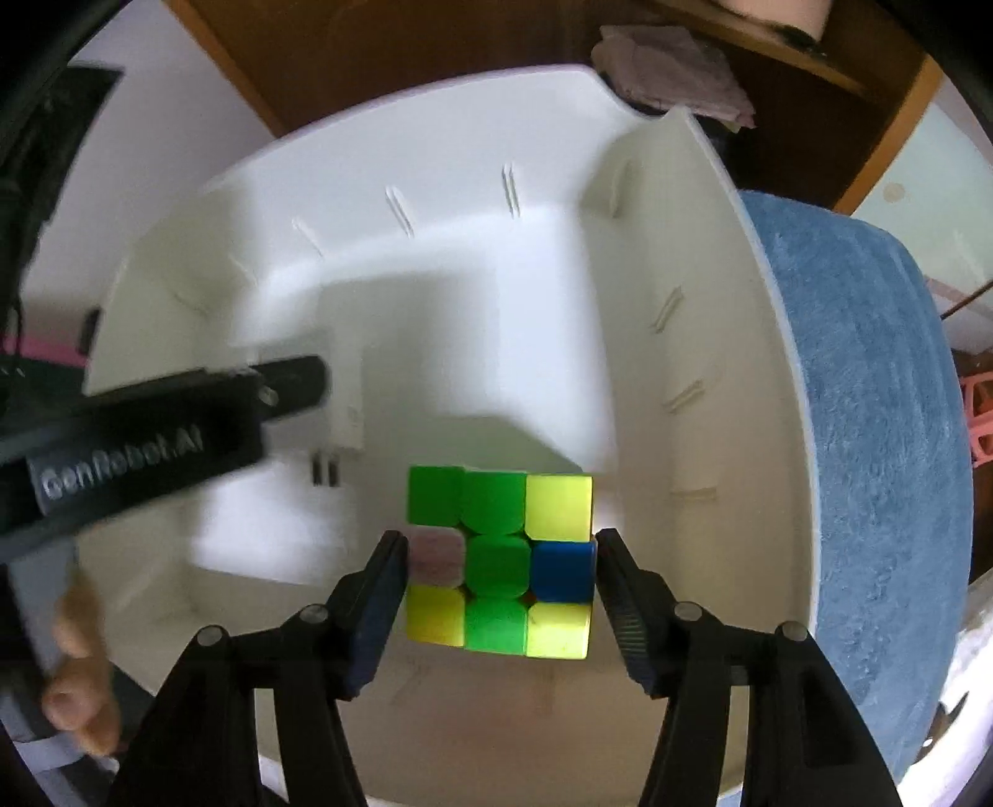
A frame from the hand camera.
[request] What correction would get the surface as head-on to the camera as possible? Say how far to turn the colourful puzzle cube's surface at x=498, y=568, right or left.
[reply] Turn it right by 12°.
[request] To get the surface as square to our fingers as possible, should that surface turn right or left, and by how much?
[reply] Turn it right by 13°.
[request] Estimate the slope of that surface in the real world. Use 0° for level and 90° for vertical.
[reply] 4°.
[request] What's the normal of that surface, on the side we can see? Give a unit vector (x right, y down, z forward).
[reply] x=-0.21, y=-0.26, z=-0.94
